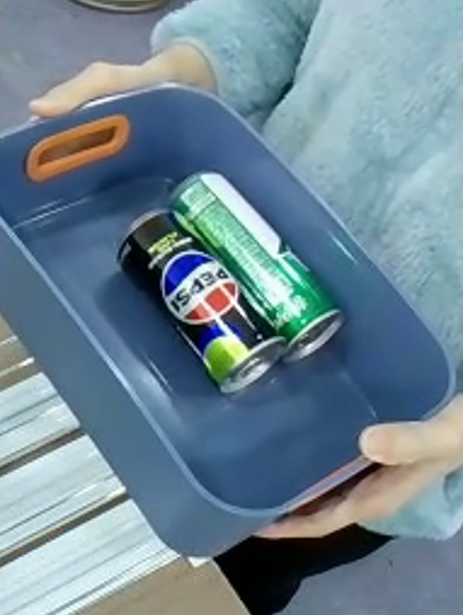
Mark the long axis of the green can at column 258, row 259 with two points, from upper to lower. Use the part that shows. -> column 187, row 178 and column 326, row 344
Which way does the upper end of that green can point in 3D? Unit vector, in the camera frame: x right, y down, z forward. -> [-0.59, -0.75, 0.30]
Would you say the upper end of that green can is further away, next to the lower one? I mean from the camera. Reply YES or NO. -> YES
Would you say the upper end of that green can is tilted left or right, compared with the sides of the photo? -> left
